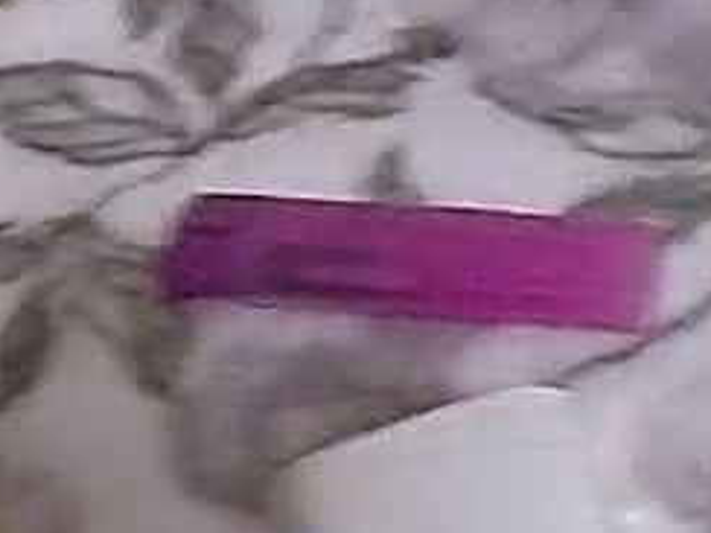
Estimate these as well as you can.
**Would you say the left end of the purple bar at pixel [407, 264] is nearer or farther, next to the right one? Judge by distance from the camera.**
farther

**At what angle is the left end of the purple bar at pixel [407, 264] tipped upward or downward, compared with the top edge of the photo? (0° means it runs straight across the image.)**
up by 4 degrees

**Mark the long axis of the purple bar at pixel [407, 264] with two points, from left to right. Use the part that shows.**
[154, 248] and [660, 287]

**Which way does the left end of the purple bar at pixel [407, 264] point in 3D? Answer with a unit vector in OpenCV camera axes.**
[-0.94, -0.09, 0.34]

